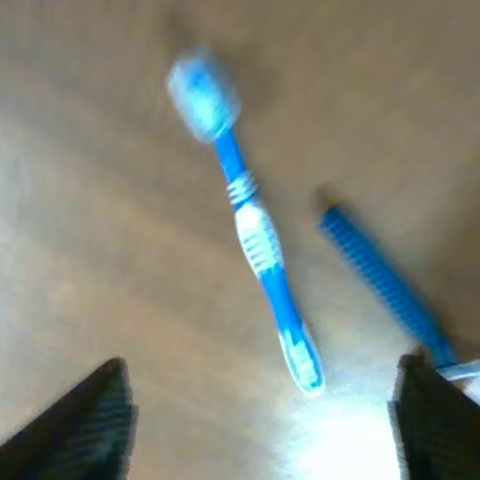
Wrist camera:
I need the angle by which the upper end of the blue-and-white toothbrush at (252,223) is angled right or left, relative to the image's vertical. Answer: 21° left
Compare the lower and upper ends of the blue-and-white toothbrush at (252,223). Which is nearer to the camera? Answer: the upper end
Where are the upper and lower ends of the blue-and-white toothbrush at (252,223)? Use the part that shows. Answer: (188,53) and (316,393)
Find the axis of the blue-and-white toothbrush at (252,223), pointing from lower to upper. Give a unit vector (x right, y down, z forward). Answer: (-0.35, -0.89, -0.28)
